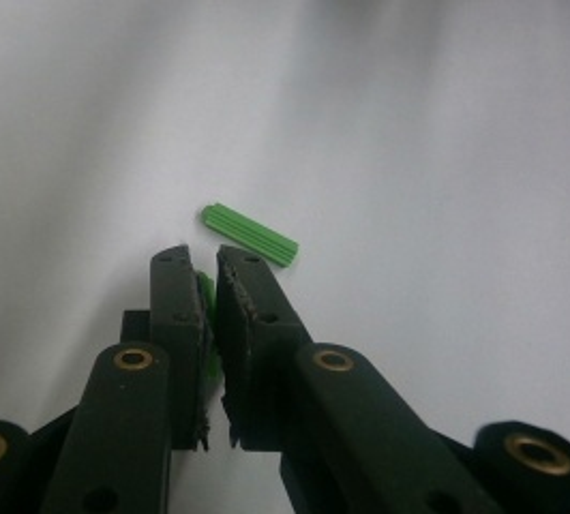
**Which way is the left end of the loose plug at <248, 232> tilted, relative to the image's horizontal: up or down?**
up

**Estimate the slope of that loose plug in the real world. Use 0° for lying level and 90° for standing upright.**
0°

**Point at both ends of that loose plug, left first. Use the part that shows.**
<202, 208> and <295, 257>

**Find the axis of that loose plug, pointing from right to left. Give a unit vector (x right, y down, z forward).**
x=-0.87, y=-0.47, z=-0.14

